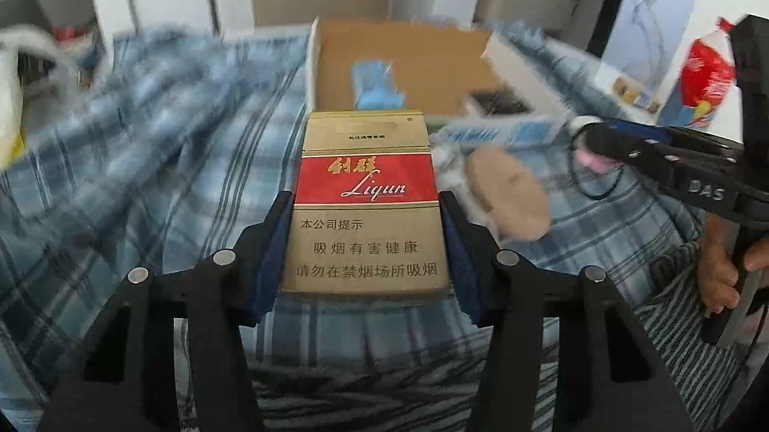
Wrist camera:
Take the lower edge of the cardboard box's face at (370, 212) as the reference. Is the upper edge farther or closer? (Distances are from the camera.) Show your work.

Normal (right, down, forward): (0.03, -0.45, -0.89)
Result: farther

